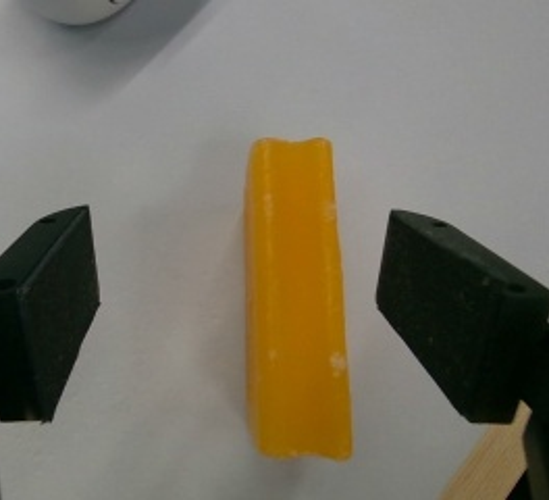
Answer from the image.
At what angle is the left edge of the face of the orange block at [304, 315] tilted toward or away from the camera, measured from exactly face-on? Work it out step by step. Normal (right, down, forward): [0.07, -0.21, -0.98]
Result: 8° toward
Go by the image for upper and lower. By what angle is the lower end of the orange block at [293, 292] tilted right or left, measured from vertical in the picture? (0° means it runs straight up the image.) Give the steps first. Ends: lower [302, 458]; upper [284, 136]
Result: 3° right
